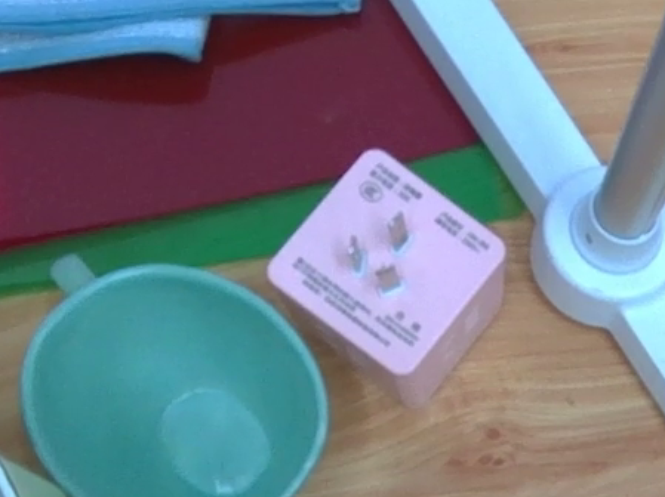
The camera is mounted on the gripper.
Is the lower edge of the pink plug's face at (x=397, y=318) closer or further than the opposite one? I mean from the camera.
Closer
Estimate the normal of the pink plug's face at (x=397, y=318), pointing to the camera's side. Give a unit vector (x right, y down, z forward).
x=-0.13, y=-0.36, z=-0.92
